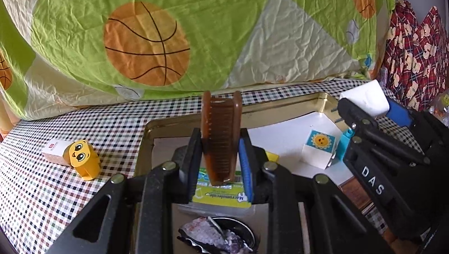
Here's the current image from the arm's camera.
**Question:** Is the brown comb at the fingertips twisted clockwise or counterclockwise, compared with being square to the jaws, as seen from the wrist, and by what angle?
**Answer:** 0 degrees

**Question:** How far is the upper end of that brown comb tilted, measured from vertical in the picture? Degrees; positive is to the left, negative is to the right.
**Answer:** -2

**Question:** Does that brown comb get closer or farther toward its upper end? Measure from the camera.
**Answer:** closer

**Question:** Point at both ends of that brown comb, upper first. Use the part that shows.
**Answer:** (222,90) and (219,185)

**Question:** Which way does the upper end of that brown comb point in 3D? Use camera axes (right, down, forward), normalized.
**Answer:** (0.03, -0.86, -0.51)

